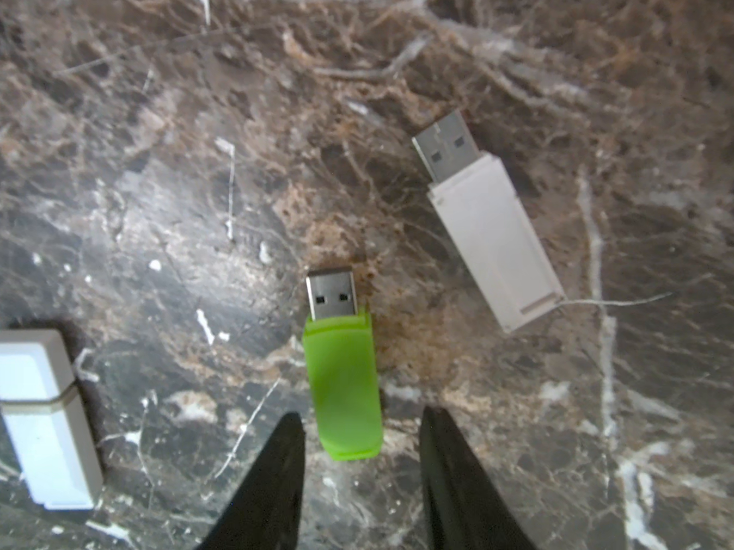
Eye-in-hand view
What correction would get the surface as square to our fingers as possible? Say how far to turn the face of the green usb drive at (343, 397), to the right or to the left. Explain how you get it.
Normal (right, down, forward): [0.01, 0.44, -0.90]
Fingers: [0.00, -0.56, 0.83]
Result: 0°

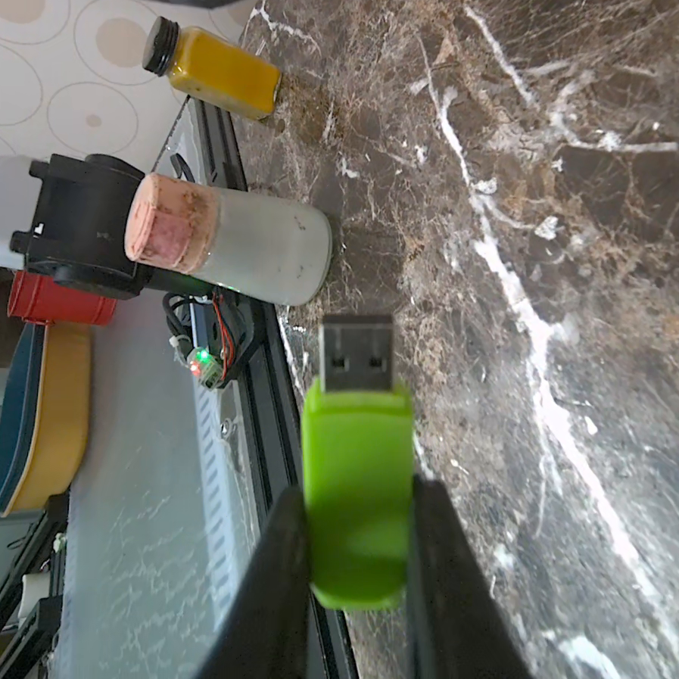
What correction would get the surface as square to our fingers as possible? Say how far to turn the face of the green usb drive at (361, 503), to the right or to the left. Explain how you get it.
Normal (right, down, forward): [-0.01, 0.38, -0.92]
Fingers: [0.04, -0.62, 0.78]
Result: turn it to the left by 2°

